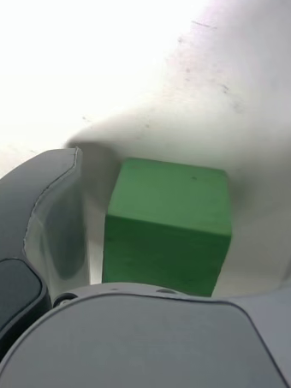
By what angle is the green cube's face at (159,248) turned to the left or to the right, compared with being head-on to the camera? To the left by 7 degrees
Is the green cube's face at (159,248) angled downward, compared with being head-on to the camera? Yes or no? Yes
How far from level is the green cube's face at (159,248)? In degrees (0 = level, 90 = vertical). 5 degrees
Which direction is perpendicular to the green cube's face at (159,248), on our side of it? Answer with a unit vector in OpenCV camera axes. x=-0.12, y=0.51, z=-0.85
